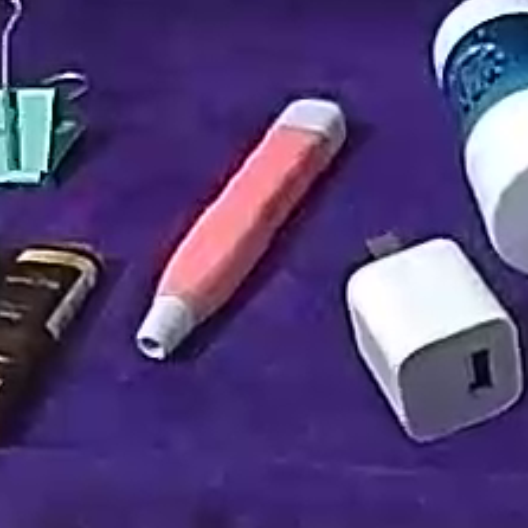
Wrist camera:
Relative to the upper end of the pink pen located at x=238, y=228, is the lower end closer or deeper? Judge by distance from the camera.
Closer
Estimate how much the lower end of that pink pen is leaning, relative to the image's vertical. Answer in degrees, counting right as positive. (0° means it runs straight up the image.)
-36
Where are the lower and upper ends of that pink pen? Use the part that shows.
x=146, y=358 and x=334, y=101
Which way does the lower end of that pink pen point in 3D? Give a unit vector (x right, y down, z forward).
(-0.46, 0.67, -0.59)
